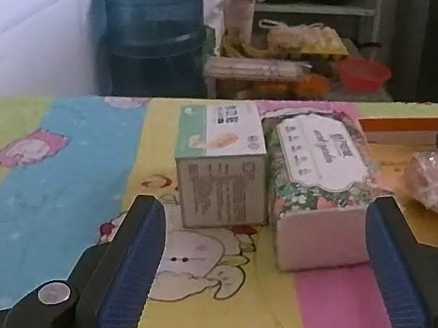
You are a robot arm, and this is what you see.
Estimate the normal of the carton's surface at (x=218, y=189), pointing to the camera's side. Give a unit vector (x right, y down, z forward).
x=0.02, y=0.51, z=-0.86
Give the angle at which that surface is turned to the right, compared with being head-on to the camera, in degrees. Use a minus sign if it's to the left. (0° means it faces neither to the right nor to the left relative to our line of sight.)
1
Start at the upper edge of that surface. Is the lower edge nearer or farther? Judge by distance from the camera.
farther
